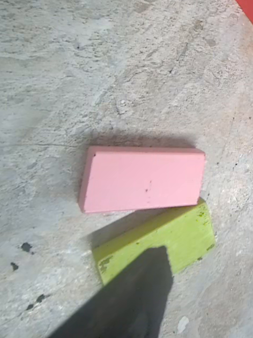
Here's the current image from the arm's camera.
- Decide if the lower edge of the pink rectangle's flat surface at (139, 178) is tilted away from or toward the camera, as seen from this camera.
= Away.
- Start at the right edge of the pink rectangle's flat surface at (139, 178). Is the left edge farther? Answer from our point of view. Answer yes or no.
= No.
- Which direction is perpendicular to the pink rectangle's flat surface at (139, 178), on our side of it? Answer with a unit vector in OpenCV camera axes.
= (0.23, 0.25, -0.94)
